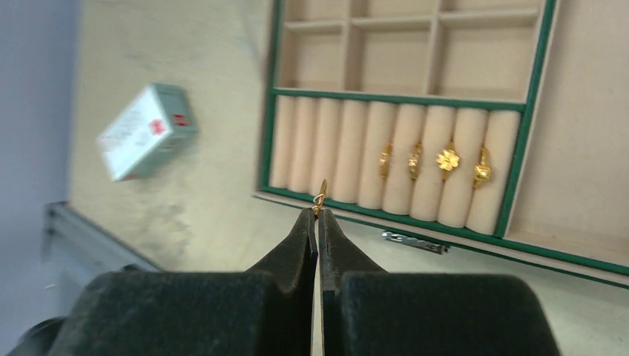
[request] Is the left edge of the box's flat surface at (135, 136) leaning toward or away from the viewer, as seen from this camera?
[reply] away
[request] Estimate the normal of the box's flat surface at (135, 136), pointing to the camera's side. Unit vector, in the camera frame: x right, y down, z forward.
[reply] [-0.47, 0.09, -0.88]
